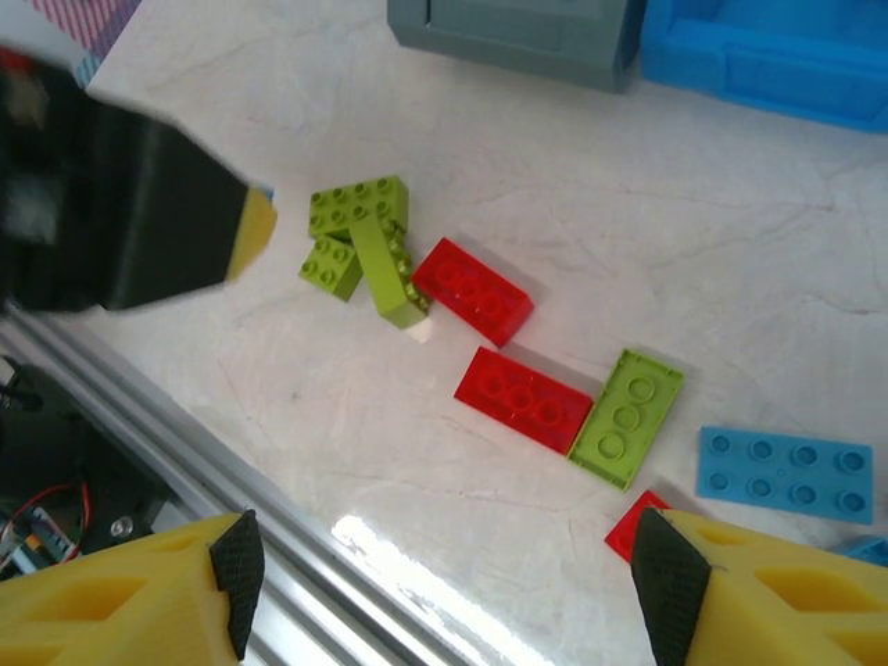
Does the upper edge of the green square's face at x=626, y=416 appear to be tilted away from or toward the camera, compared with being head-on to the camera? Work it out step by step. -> Normal (right, down, forward): x=-0.37, y=-0.29, z=-0.88
Result: Away.
